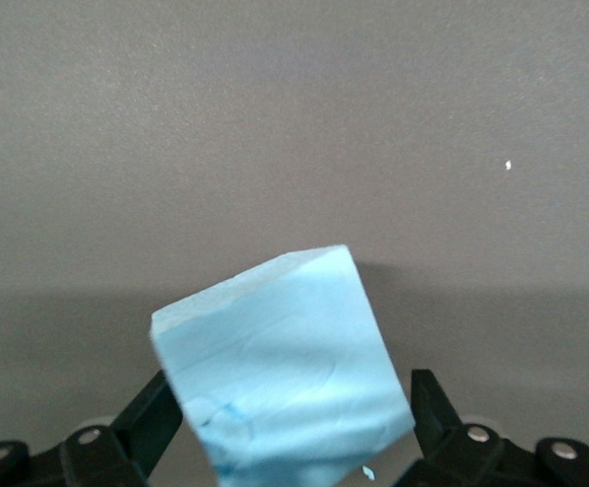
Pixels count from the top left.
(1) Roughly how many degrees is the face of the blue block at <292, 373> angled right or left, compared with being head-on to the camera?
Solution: right by 5°
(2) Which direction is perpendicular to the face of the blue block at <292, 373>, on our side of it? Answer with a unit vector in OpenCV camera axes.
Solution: x=0.08, y=0.06, z=-1.00
